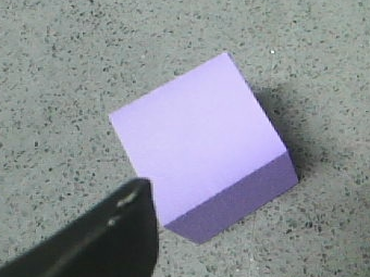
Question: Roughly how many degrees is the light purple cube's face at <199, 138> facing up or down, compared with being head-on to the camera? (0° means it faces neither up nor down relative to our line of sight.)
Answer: 18 deg up.

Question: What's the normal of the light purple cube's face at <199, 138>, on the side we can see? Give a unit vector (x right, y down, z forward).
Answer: [-0.26, -0.30, -0.92]

